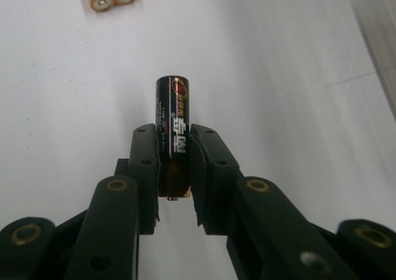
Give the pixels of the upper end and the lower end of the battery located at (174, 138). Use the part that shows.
(171, 76) and (176, 200)
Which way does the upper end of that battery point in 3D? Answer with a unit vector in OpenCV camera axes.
[-0.05, -0.99, 0.10]
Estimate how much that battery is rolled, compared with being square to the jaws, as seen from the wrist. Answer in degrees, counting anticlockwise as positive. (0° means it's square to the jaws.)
2
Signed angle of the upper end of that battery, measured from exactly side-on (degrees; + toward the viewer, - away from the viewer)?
-7
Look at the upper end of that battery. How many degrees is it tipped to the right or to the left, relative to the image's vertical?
2° left
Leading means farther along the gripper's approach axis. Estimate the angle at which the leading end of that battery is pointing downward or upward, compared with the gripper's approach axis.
66° up
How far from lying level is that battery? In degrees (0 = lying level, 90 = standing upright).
2°
